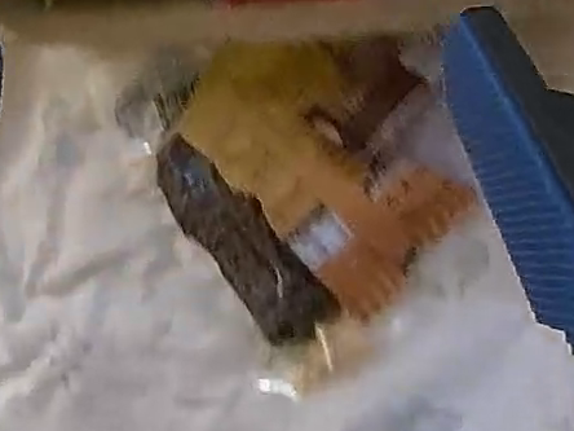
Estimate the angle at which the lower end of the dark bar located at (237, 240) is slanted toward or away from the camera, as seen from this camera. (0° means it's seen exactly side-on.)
toward the camera by 14 degrees
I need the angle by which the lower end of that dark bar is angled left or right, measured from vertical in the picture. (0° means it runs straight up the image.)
right by 38 degrees
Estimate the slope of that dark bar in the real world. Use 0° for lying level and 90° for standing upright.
0 degrees
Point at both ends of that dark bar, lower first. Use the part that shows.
(315, 336) and (162, 141)
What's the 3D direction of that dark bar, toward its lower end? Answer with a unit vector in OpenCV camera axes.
(0.61, 0.76, -0.22)
